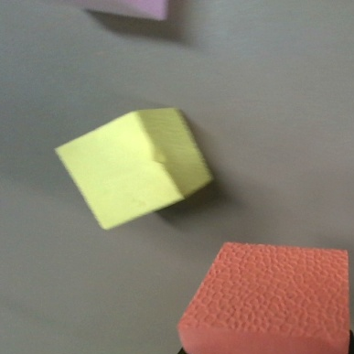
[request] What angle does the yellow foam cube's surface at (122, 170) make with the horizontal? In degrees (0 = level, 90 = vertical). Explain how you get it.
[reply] Normal (right, down, forward): [-0.40, 0.21, -0.89]
Up: [-0.41, 0.21, -0.89]
Result: 1°
